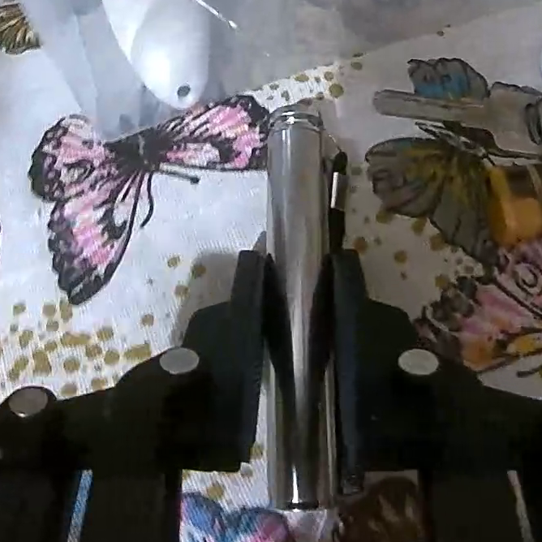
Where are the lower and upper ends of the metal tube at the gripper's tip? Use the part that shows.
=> [300, 509] and [295, 107]
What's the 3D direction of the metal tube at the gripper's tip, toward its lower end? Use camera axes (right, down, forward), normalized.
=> (-0.02, 0.93, -0.38)
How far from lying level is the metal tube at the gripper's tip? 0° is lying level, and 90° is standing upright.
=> 7 degrees.
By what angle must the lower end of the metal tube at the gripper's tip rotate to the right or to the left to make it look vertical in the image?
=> Turn it 1 degree left.
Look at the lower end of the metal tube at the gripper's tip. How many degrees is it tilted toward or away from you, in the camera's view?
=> 21 degrees toward.
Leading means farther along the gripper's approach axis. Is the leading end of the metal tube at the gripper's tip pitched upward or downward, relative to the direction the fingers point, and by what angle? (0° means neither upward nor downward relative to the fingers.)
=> 38 degrees up.
